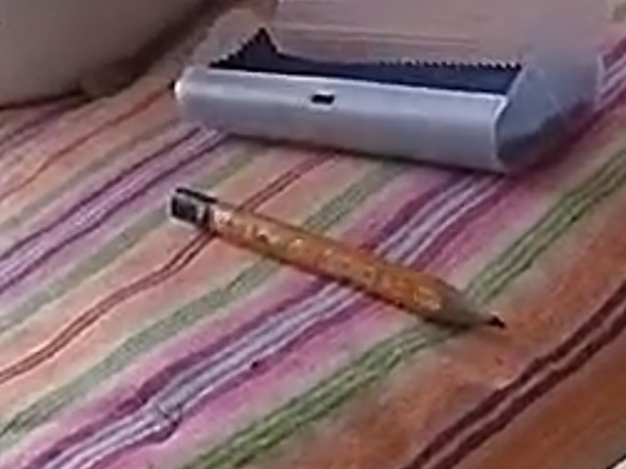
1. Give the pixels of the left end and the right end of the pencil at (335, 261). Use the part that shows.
(169, 203) and (499, 324)
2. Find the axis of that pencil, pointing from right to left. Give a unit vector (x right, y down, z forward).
(-0.61, -0.19, 0.77)
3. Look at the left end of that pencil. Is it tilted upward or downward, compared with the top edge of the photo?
upward
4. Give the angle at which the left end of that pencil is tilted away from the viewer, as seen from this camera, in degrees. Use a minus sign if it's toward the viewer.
50
